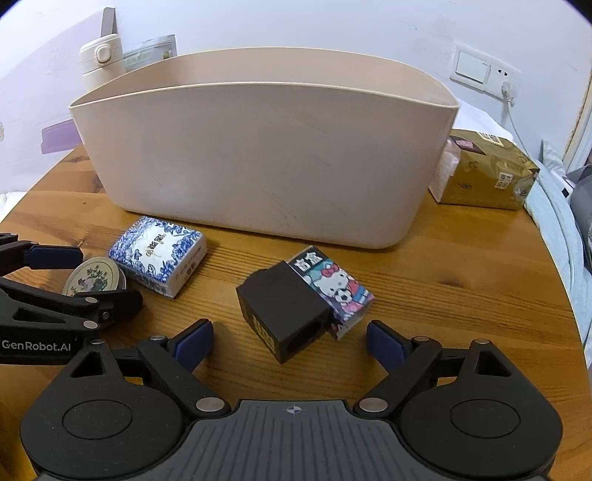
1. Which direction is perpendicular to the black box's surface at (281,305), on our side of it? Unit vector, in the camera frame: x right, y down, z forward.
x=0.03, y=-0.72, z=-0.70
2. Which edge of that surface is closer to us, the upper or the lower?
Lower
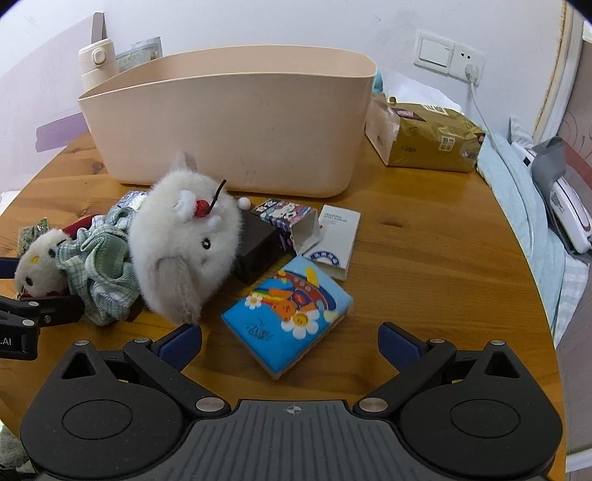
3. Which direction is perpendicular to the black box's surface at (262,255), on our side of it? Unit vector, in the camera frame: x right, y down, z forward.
x=0.77, y=0.44, z=-0.46
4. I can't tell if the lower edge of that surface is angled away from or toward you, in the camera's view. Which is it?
Away
